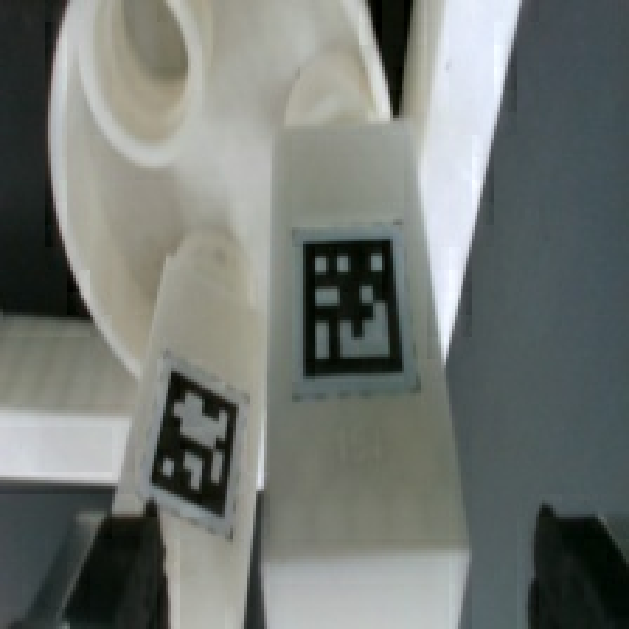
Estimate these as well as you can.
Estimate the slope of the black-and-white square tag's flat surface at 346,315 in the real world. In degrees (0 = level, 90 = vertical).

72°.

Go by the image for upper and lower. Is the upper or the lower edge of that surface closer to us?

Lower.

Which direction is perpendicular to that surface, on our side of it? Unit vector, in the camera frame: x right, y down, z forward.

(-0.02, -0.57, -0.82)

